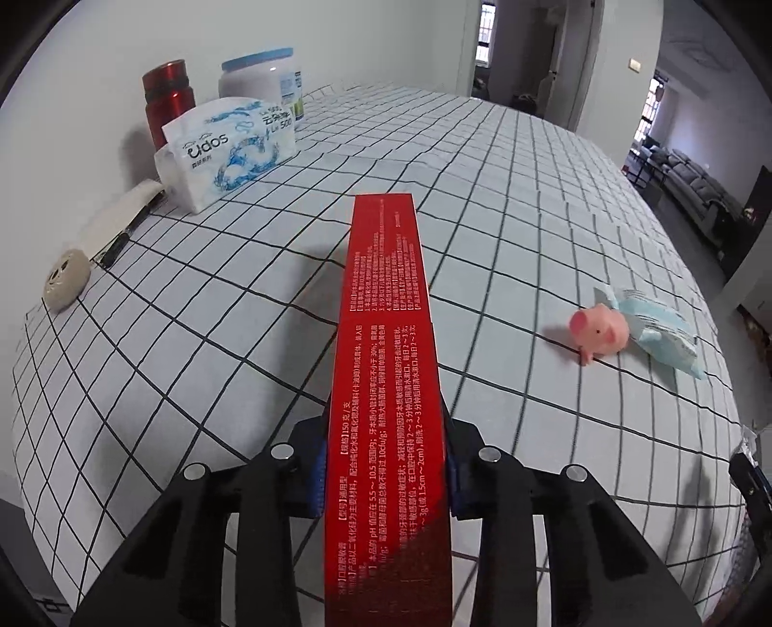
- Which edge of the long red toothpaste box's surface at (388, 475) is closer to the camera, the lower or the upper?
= The lower edge.
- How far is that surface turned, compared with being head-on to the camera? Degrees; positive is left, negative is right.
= 1
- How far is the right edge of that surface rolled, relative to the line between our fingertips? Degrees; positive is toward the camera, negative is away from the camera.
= 2
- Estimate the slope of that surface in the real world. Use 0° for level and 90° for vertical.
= 7 degrees.
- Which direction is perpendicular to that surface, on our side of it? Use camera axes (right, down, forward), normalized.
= (-0.03, -0.69, -0.72)
